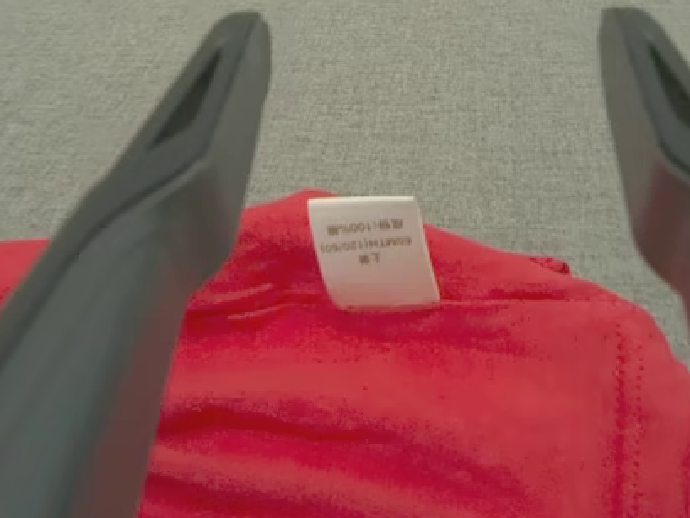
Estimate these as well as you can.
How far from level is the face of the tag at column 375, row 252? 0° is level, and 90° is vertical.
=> 86 degrees
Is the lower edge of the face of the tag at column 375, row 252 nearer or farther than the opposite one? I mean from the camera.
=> farther
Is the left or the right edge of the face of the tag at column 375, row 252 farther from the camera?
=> left
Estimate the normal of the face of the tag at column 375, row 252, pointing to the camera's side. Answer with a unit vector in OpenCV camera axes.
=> (-0.15, 0.68, -0.72)
